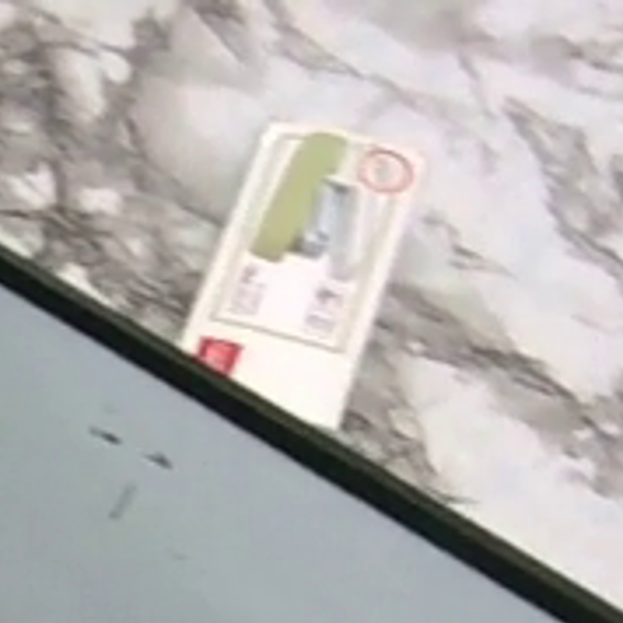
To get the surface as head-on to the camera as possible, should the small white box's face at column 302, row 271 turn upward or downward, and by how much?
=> turn it down by 40 deg
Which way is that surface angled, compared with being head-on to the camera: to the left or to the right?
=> right
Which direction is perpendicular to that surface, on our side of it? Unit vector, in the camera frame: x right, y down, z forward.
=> [0.19, -0.61, -0.77]
